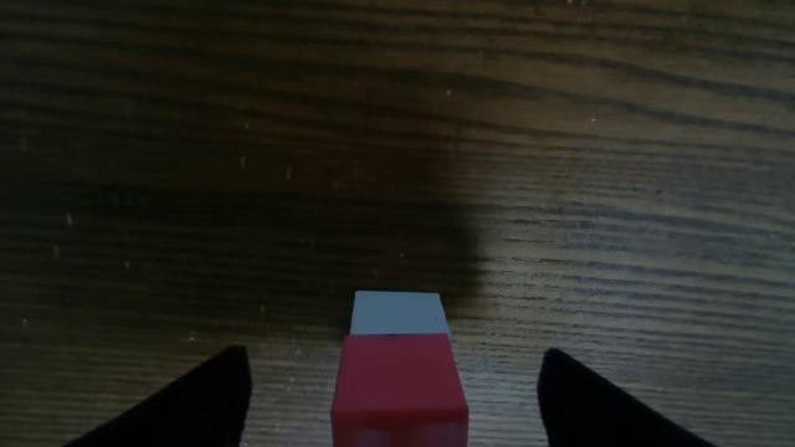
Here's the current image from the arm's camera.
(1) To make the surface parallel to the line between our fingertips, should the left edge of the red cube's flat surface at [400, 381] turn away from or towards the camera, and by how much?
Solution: turn it towards the camera by 1°
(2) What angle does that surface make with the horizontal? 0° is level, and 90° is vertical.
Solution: 87°
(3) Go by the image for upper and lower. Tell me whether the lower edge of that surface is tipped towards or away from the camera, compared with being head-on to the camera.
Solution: towards
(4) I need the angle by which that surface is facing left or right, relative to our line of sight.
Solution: right by 2°
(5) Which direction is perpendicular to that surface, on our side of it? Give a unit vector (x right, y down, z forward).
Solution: x=0.02, y=-0.96, z=-0.29
